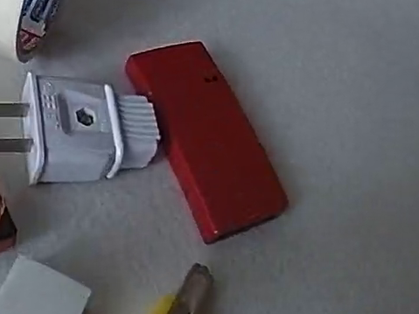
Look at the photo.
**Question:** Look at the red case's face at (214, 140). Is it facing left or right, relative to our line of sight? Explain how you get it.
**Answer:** Normal (right, down, forward): [0.39, -0.48, -0.79]
Result: right

